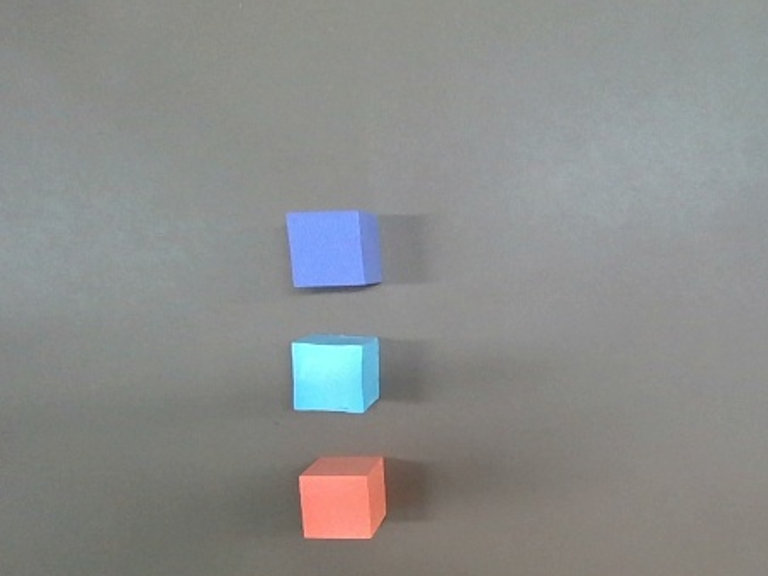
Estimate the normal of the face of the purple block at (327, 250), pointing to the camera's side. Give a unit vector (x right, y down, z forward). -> [-0.24, 0.08, -0.97]
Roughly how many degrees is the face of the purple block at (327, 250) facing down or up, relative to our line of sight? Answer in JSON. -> {"direction": "down", "degrees": 2}
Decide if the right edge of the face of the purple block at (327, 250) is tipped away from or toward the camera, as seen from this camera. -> Toward.
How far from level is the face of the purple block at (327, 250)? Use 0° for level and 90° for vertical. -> 1 degree.
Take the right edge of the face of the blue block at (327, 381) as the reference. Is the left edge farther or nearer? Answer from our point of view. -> Farther.
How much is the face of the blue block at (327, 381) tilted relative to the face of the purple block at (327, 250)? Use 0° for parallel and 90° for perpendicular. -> 1 degree.
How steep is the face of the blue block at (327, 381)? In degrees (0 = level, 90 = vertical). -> 1 degree.
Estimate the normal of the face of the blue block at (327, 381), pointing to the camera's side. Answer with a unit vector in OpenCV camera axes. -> [-0.25, 0.06, -0.97]
